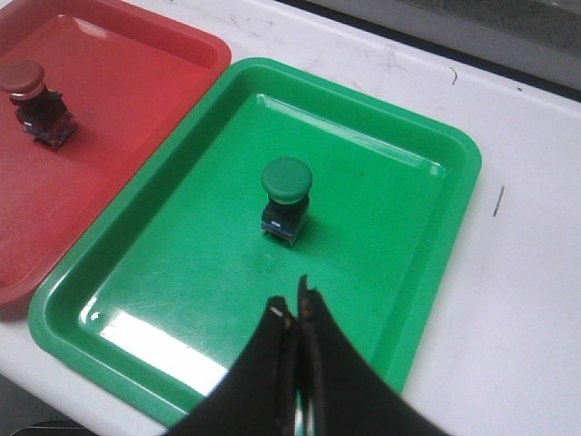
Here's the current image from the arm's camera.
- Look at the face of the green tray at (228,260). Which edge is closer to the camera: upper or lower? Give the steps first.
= Normal (right, down, forward): (0.05, -0.50, -0.86)
Result: Lower
